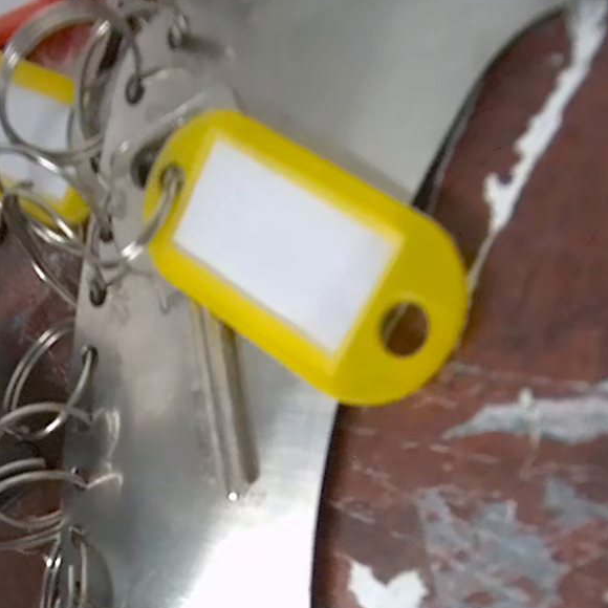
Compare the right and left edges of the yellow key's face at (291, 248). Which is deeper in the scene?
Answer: left
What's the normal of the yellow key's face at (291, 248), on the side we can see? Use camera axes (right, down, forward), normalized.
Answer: (-0.40, -0.19, -0.90)
